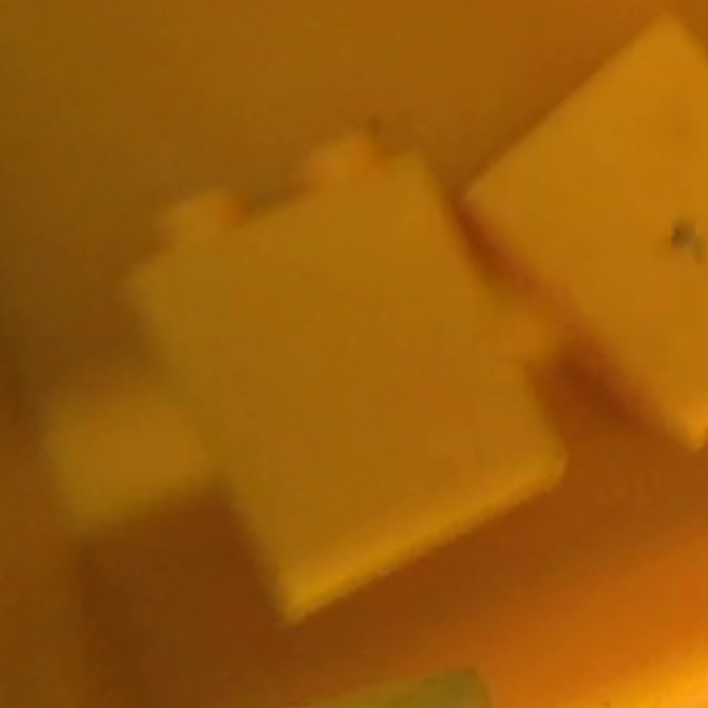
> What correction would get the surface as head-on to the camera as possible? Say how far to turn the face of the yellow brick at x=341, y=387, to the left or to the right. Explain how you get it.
Normal (right, down, forward): x=0.02, y=-0.02, z=-1.00
Result: turn it to the left by 1 degree
